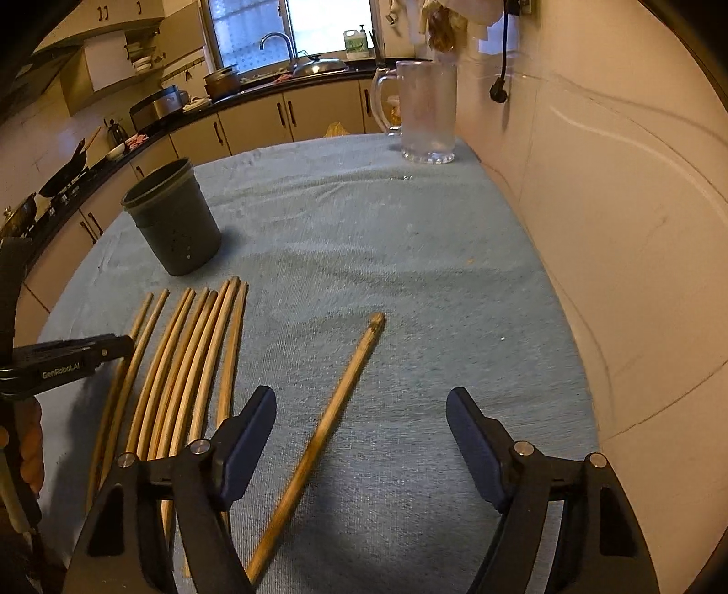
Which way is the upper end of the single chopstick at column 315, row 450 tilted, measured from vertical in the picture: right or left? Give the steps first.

Ends: upper column 381, row 312; lower column 247, row 582
Result: Right

